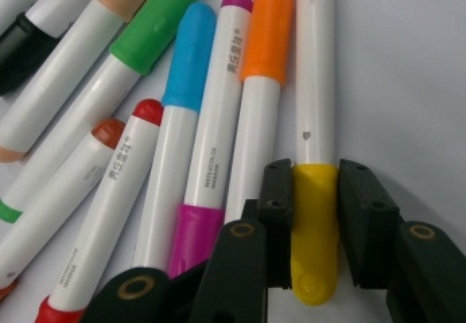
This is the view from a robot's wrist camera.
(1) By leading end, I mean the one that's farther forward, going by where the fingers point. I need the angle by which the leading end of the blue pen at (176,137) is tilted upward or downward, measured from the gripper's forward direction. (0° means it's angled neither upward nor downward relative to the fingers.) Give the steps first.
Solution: Ends: upper (202,3); lower (150,270)
Axis, lower to upper (right, down, forward): (0.16, -0.98, 0.11)
Fingers: (0.16, -0.31, 0.94)
Result: 64° up.
